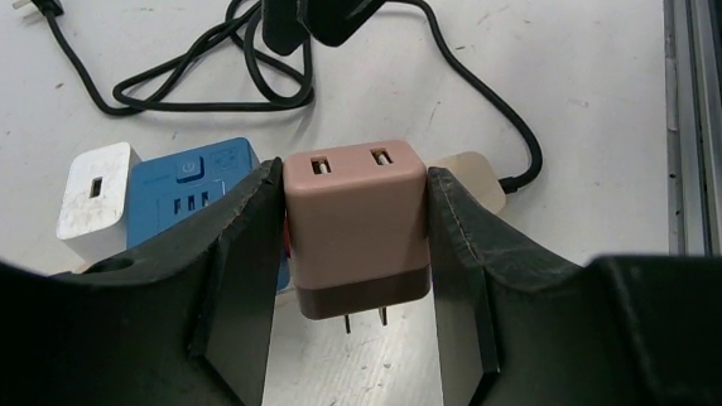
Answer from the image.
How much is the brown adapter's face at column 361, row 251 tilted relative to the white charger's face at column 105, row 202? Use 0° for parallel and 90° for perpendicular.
65 deg.

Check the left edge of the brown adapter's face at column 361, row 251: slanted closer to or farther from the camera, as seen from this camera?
Closer.

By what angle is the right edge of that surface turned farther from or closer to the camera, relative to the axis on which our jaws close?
14 deg farther.

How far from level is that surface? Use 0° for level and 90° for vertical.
62 deg.

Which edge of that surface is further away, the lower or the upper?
Lower.

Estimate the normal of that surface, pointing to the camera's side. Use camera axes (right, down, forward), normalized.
(0.20, 0.47, -0.86)

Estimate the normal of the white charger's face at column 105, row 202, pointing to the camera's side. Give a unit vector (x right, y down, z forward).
(-0.16, -0.55, -0.82)

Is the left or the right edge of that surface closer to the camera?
Right.

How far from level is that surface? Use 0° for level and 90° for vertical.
3 deg.

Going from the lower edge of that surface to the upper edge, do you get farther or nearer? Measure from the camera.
Farther.

